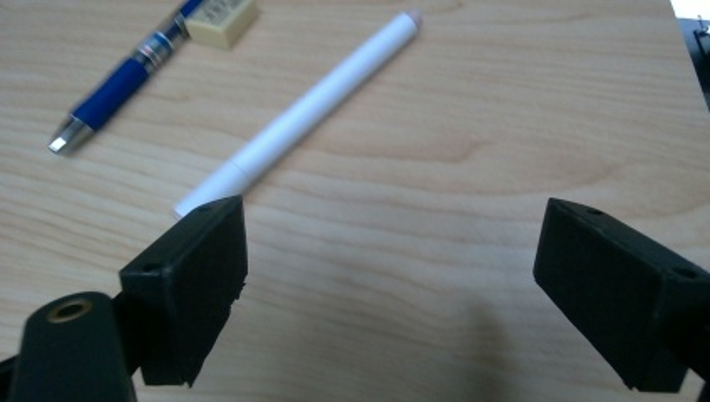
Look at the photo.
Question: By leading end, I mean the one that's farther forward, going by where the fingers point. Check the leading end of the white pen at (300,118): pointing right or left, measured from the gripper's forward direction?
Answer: Right

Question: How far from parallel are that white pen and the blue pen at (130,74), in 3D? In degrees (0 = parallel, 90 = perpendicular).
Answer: 17°

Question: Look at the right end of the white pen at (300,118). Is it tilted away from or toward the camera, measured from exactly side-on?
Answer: Away

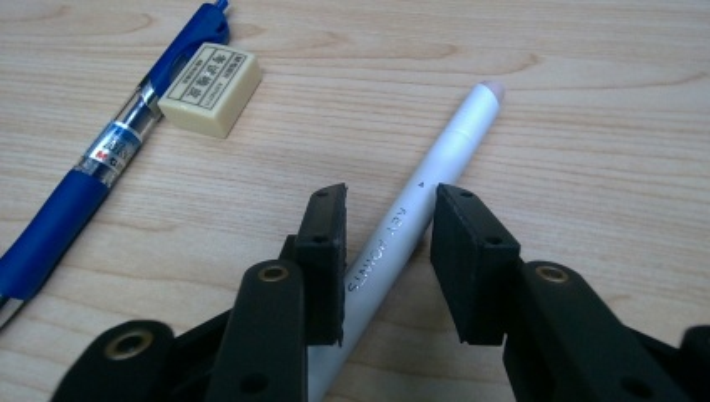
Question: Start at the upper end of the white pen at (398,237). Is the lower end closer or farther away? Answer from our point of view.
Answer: Closer

